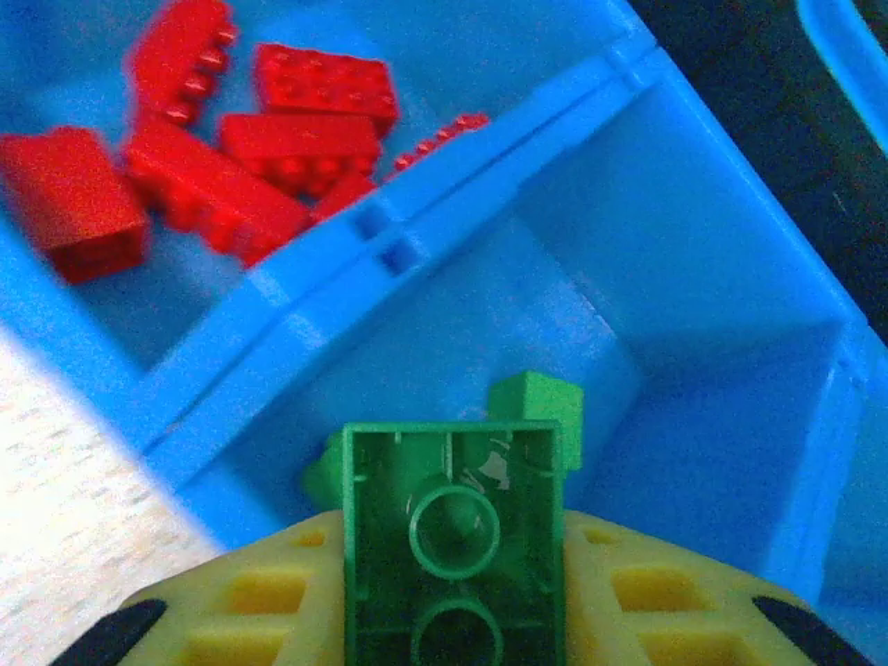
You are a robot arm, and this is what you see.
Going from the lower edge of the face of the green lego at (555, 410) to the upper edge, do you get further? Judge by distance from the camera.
Yep.
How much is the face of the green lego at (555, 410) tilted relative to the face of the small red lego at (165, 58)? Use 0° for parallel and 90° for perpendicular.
6 deg.
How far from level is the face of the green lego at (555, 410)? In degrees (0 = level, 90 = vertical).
2 deg.
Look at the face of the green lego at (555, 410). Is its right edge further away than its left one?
Yep.
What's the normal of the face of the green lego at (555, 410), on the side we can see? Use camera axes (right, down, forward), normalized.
[0.44, -0.33, -0.83]
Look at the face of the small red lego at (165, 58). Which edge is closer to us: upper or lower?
The lower edge.
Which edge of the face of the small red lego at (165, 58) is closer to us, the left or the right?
The left edge.
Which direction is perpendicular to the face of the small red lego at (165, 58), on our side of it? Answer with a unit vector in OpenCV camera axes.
[0.52, -0.25, -0.82]
